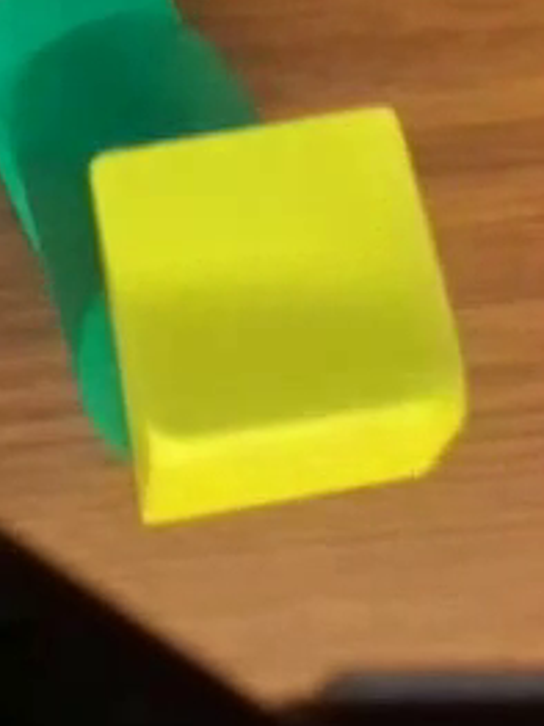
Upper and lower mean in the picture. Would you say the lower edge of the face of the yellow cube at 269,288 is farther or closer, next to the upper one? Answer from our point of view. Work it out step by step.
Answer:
Normal (right, down, forward): (-0.04, -0.32, -0.94)
Result: Closer.
